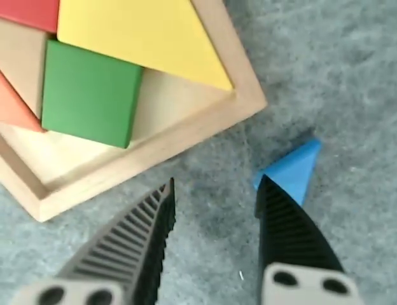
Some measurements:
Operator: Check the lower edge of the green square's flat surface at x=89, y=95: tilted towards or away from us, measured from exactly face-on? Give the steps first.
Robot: Normal (right, down, forward): x=-0.02, y=0.36, z=-0.93
Result: away
